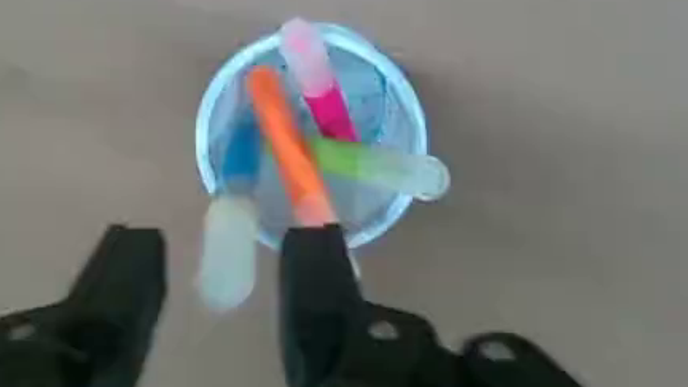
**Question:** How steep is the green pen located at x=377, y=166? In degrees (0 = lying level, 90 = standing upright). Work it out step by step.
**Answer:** Ends: right x=450, y=183; left x=307, y=150
Axis, left to right (right, down, forward): (0.84, 0.22, -0.49)
Up: (0.01, 0.34, -0.94)
Result: 33 degrees

